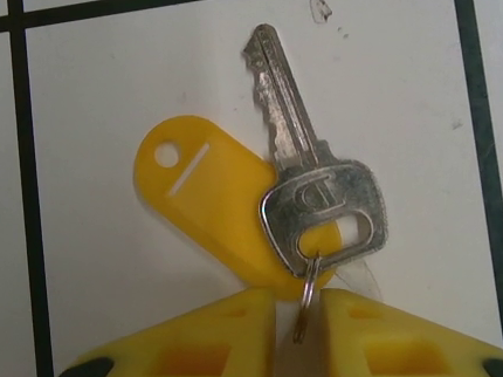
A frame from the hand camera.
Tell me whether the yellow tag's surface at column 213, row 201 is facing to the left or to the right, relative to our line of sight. left
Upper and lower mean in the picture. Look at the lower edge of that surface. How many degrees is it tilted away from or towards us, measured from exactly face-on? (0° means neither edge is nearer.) 5° away
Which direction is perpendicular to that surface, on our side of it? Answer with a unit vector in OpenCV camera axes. [-0.18, 0.05, -0.98]
